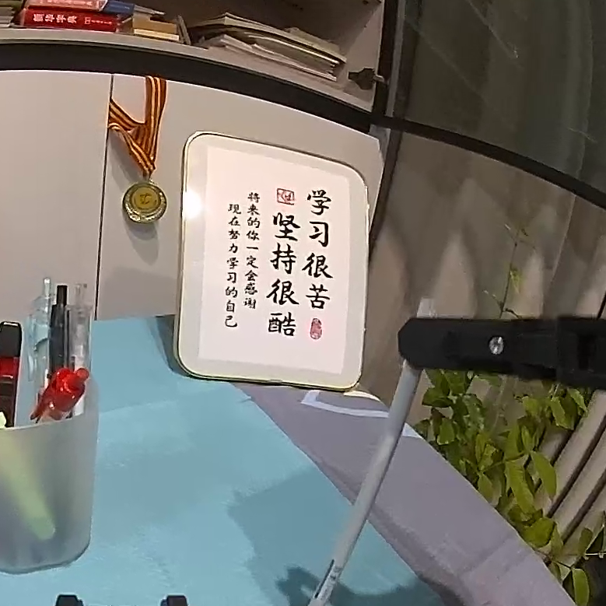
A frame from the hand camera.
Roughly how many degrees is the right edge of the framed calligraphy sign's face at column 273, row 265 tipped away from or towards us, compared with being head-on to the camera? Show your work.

Normal (right, down, forward): [0.43, -0.08, -0.90]
Result: 22 degrees away

